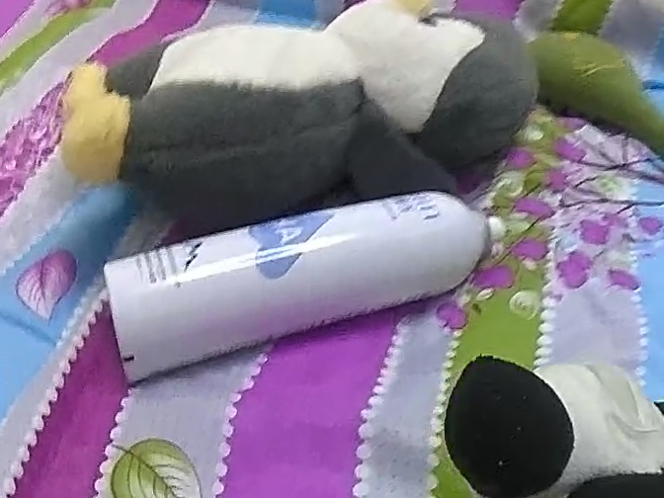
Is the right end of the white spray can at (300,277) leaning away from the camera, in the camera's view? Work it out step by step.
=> Ends: right (491,230); left (115,335)
Axis, left to right (right, down, forward): [0.92, -0.21, 0.33]
Result: Yes.
